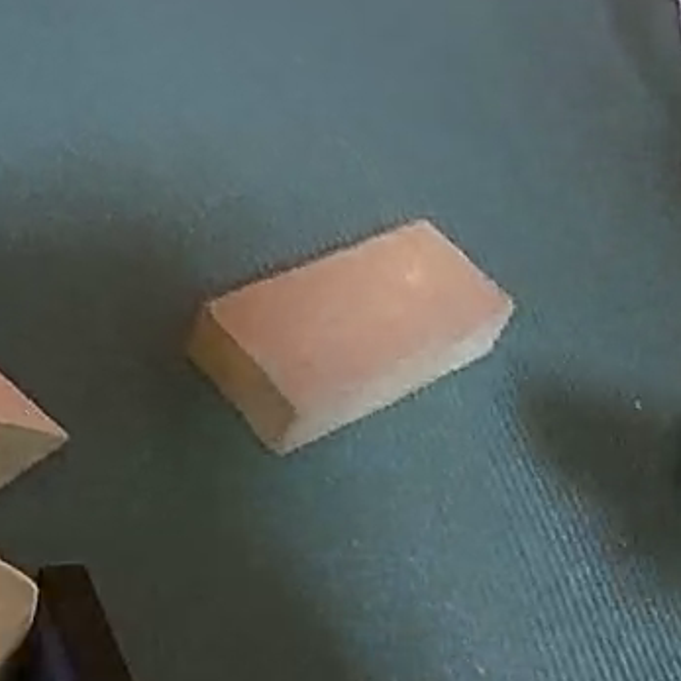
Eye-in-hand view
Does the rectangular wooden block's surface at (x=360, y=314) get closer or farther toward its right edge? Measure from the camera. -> Farther.
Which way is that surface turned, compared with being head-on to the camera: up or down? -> Up.
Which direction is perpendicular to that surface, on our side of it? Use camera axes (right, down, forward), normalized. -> [0.36, -0.62, -0.69]
